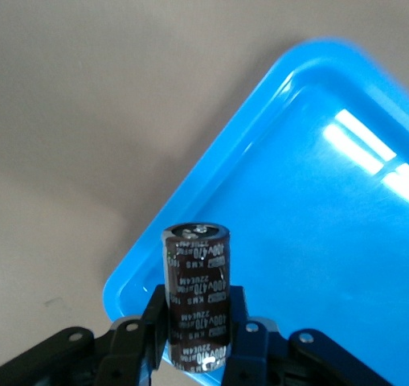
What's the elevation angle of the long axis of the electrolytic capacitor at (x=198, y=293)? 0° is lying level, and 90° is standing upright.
9 degrees

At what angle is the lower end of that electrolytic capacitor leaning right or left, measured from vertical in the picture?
right by 2 degrees

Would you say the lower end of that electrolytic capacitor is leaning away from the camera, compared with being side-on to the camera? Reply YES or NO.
YES

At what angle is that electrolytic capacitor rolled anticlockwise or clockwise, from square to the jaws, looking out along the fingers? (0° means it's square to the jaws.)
0 degrees

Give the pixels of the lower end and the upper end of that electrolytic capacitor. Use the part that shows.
(x=200, y=372) and (x=196, y=223)

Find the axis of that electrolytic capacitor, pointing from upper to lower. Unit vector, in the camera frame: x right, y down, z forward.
(0.02, 0.99, 0.11)

